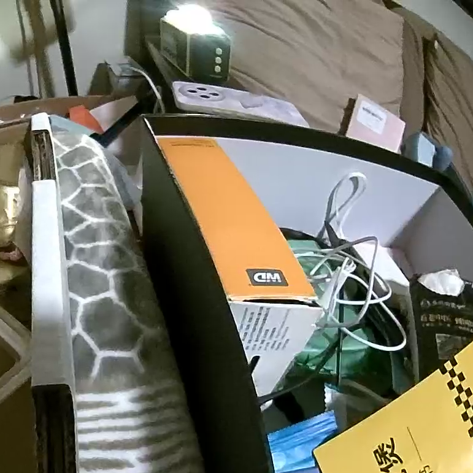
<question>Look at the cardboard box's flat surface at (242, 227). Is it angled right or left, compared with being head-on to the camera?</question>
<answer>right</answer>
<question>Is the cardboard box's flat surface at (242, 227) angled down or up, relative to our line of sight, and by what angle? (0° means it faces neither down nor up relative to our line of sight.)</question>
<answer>up by 56 deg</answer>
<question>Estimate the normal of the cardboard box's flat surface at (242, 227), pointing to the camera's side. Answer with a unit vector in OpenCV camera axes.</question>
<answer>[0.20, -0.80, -0.57]</answer>
